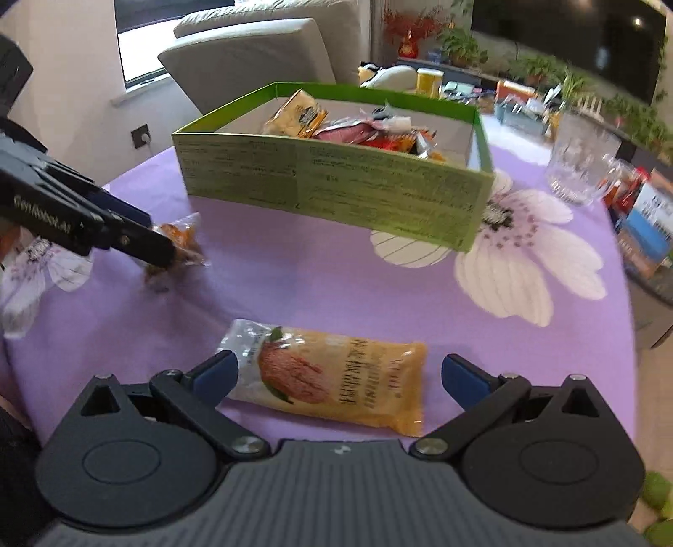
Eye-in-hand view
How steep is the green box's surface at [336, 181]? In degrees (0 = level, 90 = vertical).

90°

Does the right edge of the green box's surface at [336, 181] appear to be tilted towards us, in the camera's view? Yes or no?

yes

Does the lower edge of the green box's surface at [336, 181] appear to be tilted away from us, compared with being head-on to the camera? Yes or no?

yes

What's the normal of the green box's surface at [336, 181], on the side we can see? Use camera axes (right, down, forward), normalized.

x=-0.33, y=0.68, z=-0.66

